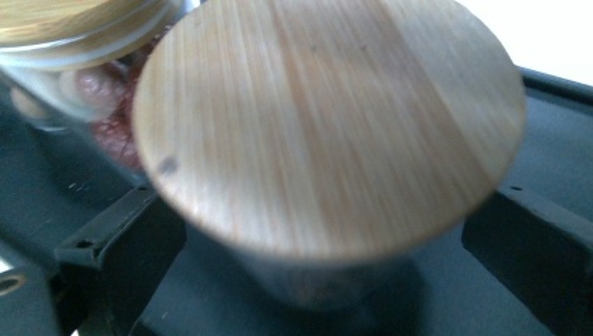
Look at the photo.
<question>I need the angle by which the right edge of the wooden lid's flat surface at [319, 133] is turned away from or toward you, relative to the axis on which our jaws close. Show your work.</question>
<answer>Normal (right, down, forward): [-0.04, -0.49, -0.87]
Line between the fingertips: [1.00, 0.01, 0.01]
Result: Toward by 3°</answer>
